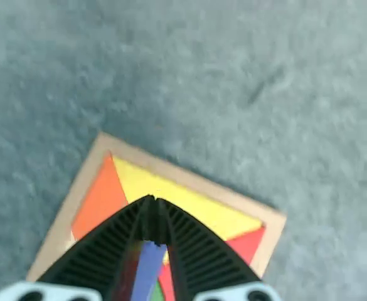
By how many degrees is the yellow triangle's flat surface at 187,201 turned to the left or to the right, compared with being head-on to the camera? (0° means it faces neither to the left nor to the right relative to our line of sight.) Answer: right by 4 deg
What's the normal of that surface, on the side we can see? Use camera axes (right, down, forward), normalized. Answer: x=0.06, y=-0.11, z=-0.99
